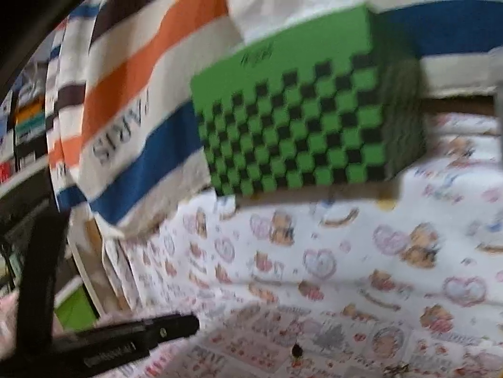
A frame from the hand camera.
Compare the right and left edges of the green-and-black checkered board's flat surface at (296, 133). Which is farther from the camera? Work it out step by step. Normal (right, down, forward): x=-0.64, y=0.32, z=-0.69
Result: the left edge
